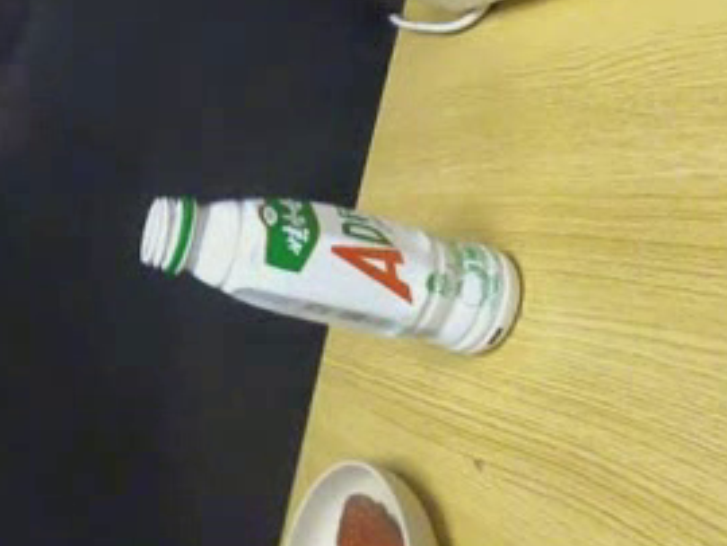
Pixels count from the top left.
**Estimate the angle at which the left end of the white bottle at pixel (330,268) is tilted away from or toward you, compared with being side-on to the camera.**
14° toward me.

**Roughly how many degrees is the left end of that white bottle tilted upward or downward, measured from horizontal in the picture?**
13° upward.

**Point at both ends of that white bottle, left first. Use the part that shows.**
(142,228) and (515,316)

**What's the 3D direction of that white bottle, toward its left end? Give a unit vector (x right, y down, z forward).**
x=-0.93, y=-0.26, z=-0.27

